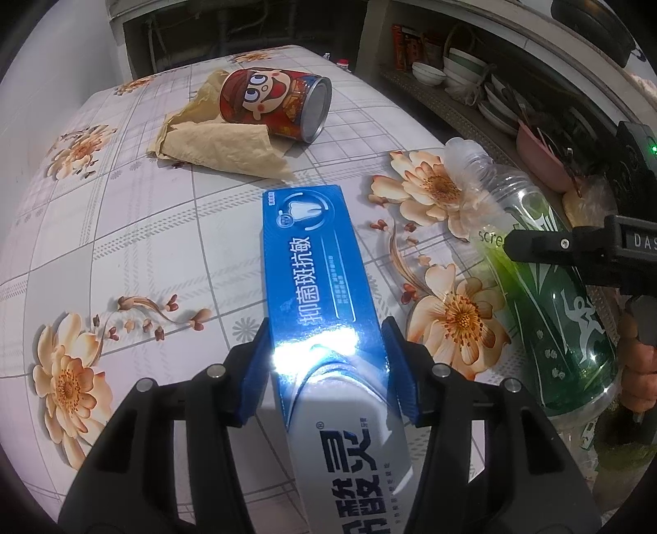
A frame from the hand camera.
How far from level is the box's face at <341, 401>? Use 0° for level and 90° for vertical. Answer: 7°
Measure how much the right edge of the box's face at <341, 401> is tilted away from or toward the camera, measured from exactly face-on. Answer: 5° away
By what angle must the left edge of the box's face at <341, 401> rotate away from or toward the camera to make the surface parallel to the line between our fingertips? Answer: turn it 2° away from the camera
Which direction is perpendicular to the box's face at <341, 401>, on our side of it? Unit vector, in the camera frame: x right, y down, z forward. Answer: [0.04, -0.56, -0.83]
